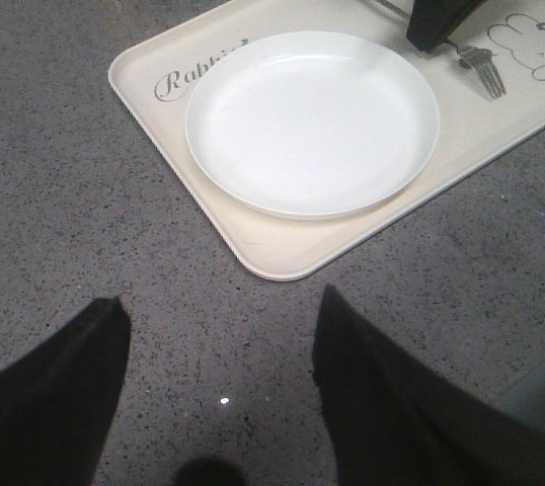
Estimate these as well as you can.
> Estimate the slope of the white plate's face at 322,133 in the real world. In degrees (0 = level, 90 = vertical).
0 deg
